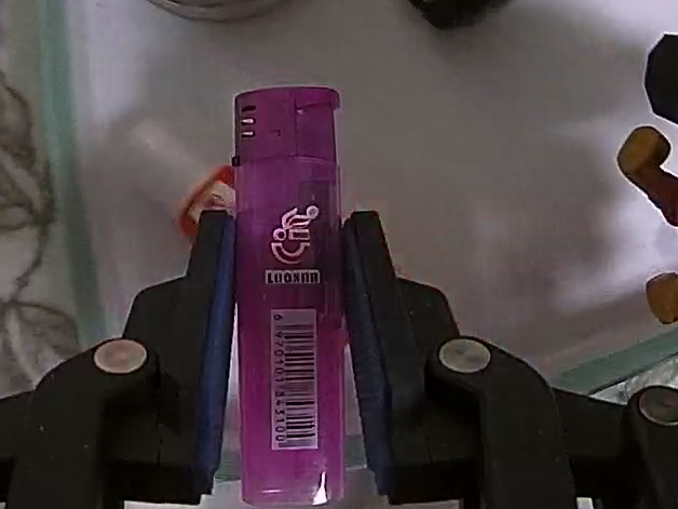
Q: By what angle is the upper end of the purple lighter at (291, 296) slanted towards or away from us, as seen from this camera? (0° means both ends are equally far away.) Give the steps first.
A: Ends: upper (283, 86); lower (297, 504)
Axis, lower to upper (right, down, forward): (-0.05, -1.00, 0.06)
Result: 0°
